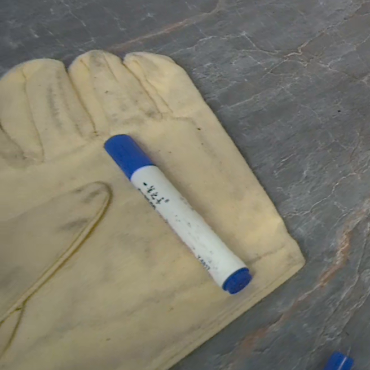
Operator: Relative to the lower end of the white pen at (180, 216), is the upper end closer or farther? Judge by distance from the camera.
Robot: farther
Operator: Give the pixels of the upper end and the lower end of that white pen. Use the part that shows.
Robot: (111, 137) and (243, 288)
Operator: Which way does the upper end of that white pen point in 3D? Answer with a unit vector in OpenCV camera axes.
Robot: x=-0.47, y=-0.63, z=0.62
